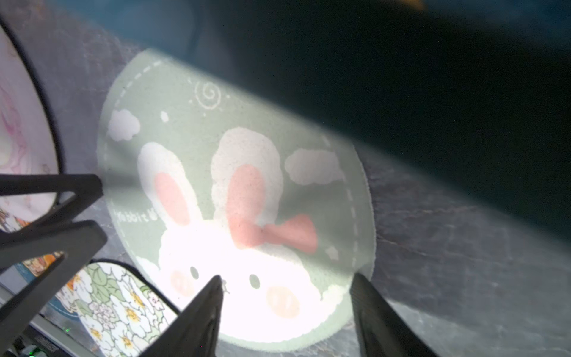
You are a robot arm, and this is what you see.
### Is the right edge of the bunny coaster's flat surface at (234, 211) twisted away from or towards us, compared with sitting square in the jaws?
towards

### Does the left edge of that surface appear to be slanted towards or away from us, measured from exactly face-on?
away

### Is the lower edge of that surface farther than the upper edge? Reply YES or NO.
YES

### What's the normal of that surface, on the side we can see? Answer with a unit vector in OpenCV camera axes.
x=-0.31, y=0.30, z=-0.90

